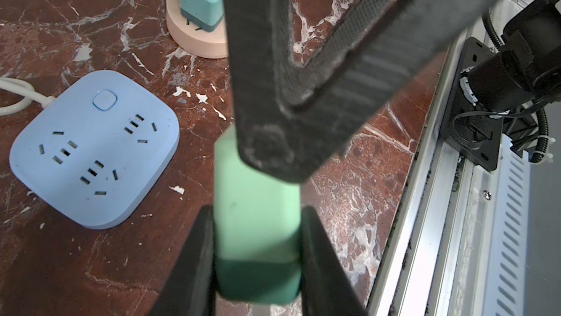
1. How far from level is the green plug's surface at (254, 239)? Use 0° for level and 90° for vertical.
32°.
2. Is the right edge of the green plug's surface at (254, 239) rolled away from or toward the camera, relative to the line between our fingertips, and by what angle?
4° toward the camera.
